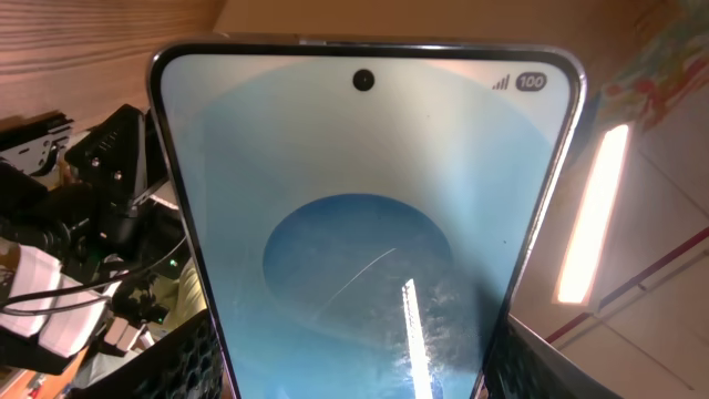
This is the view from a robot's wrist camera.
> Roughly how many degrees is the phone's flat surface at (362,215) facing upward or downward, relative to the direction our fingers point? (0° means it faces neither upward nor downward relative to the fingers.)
down by 1°
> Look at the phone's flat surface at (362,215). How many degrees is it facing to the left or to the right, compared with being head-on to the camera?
0°
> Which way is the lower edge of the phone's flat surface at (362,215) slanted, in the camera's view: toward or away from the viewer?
away
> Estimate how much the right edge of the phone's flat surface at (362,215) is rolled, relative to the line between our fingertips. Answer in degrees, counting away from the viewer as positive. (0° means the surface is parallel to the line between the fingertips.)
-1
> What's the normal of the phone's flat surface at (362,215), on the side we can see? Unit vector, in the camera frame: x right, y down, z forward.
(-0.02, 0.45, -0.89)
